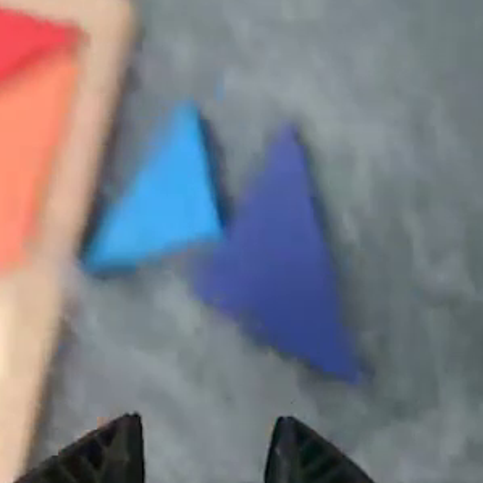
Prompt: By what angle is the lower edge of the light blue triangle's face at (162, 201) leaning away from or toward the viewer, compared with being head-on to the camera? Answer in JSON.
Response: {"direction": "toward", "degrees": 4}

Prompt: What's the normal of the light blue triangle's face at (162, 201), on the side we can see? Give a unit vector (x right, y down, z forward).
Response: x=0.12, y=-0.02, z=-0.99

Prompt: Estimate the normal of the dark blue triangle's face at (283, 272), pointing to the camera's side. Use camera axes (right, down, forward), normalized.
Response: x=0.13, y=-0.02, z=-0.99

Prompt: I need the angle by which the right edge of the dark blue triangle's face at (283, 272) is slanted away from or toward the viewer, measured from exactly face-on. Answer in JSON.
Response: {"direction": "away", "degrees": 11}

